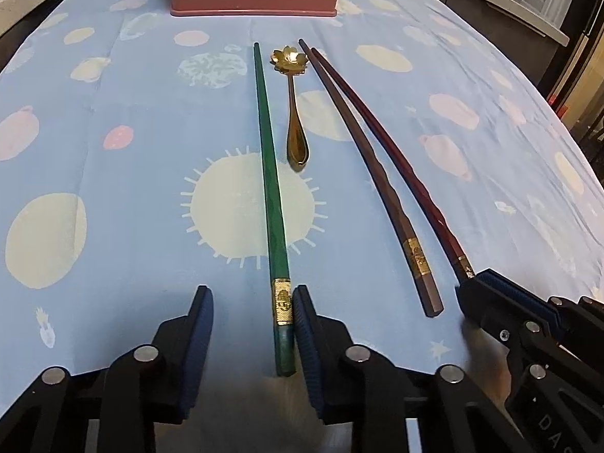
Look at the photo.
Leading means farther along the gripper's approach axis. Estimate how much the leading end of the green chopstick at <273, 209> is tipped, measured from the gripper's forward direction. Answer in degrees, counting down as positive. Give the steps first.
Ends: upper <255, 43>; lower <287, 376>
Axis, lower to upper (right, down, forward): (-0.12, -0.86, 0.50)
Fingers: (-0.17, -0.31, 0.94)
Result: -41
